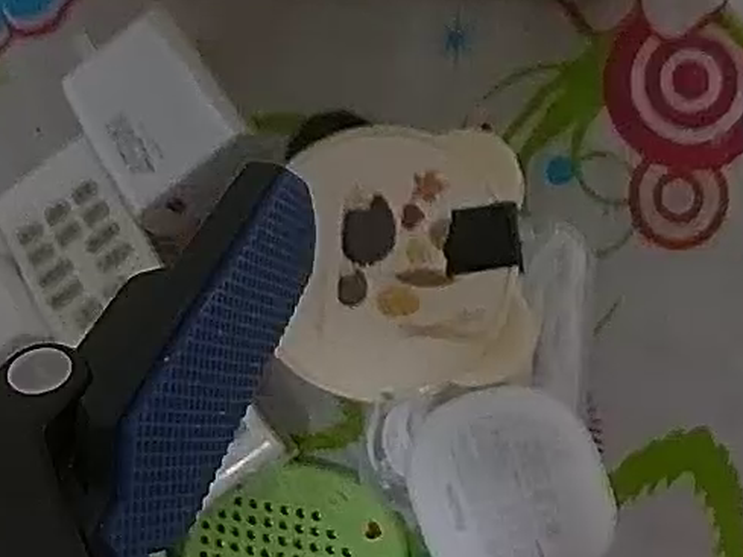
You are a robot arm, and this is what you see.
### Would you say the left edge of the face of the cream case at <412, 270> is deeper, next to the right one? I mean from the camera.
yes

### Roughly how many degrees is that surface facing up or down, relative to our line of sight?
up by 12 degrees

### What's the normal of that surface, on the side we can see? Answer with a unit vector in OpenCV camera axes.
[-0.29, -0.19, -0.94]

